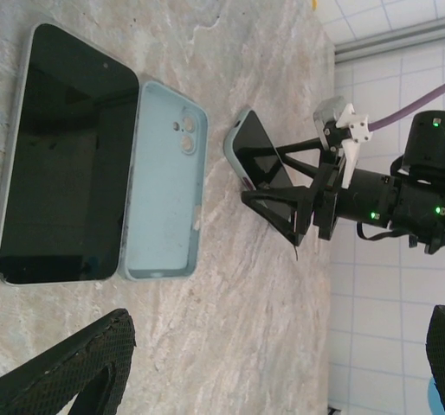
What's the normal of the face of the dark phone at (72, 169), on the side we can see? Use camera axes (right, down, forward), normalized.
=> x=0.78, y=-0.01, z=-0.63
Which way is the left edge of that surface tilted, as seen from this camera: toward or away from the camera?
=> Toward
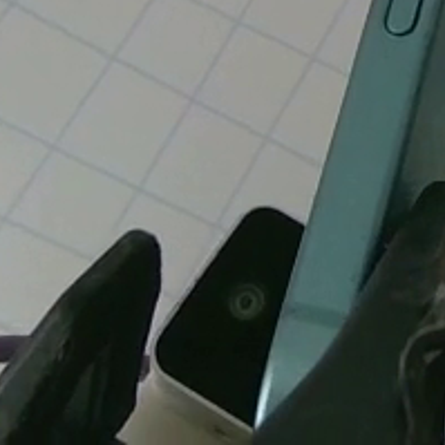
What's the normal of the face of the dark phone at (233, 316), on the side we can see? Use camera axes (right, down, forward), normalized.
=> x=0.12, y=-0.25, z=-0.96
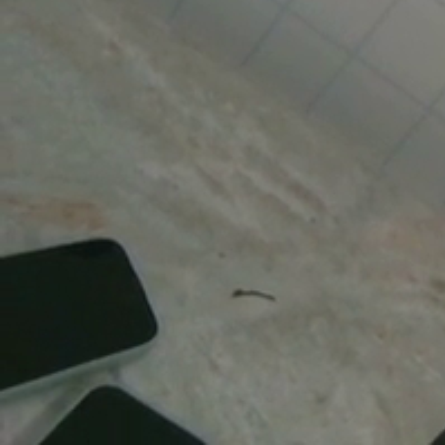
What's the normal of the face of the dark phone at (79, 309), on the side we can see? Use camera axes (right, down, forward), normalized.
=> x=0.39, y=-0.59, z=-0.71
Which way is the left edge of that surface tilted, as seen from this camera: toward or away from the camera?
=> Toward
